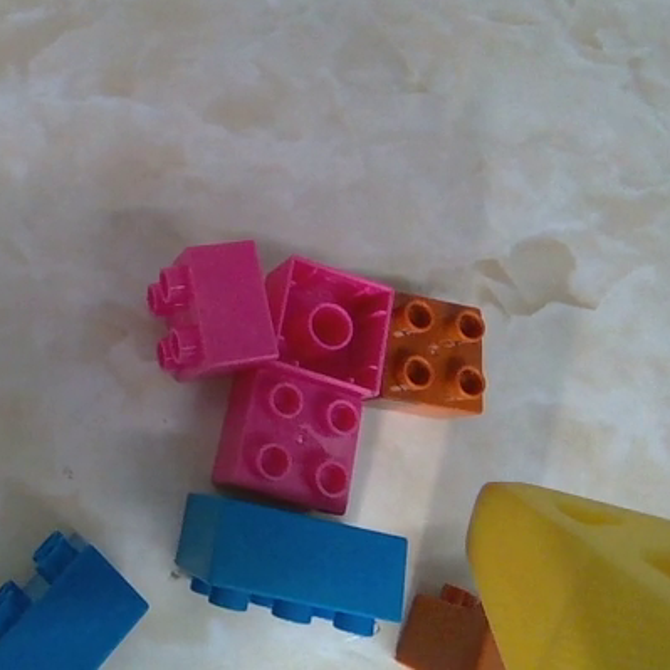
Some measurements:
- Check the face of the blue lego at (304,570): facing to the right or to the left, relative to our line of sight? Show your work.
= Normal (right, down, forward): x=0.45, y=-0.18, z=-0.88
Result: To the right.
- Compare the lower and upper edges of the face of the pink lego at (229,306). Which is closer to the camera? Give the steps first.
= Normal (right, down, forward): x=0.43, y=-0.20, z=-0.88
Result: The lower edge.
